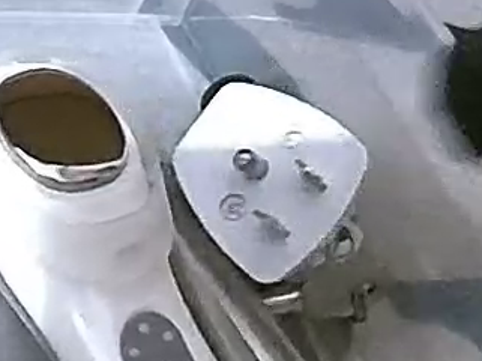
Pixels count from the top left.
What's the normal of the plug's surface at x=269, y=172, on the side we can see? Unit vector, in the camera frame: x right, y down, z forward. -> x=-0.06, y=0.12, z=-0.99
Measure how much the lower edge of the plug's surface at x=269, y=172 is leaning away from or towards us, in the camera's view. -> Away by 7°.
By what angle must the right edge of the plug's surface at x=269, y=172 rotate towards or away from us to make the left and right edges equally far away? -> Turn it away from us by 2°.
